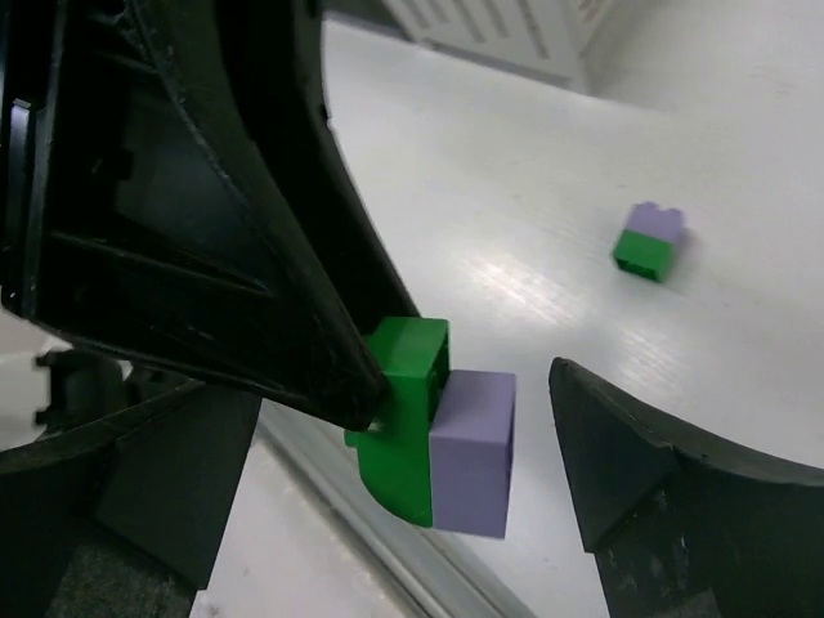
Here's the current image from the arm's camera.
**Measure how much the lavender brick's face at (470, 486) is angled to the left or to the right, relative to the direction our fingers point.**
15 degrees left

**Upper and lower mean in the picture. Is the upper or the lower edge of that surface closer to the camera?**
Upper

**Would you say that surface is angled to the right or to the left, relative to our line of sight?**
Left

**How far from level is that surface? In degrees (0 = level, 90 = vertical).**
41 degrees

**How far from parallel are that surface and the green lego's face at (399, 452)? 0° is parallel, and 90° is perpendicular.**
7 degrees

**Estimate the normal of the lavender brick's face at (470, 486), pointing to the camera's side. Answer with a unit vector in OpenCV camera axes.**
x=-0.28, y=0.46, z=-0.85

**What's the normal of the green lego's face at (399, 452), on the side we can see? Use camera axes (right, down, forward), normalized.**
x=-0.36, y=0.37, z=-0.86

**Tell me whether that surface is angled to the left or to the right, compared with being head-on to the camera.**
Left

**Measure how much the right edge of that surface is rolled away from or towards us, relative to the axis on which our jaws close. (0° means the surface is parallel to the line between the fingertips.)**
20 degrees towards

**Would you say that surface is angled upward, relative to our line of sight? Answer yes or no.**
No

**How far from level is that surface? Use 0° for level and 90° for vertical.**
35 degrees

